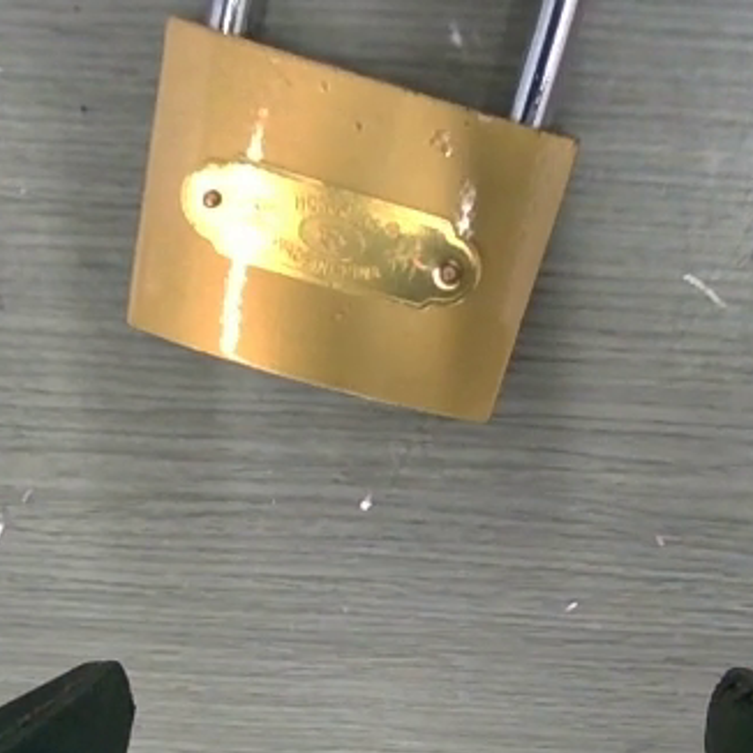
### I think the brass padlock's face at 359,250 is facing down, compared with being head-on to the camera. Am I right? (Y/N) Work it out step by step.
Normal (right, down, forward): (-0.02, 0.32, -0.95)
Result: Y

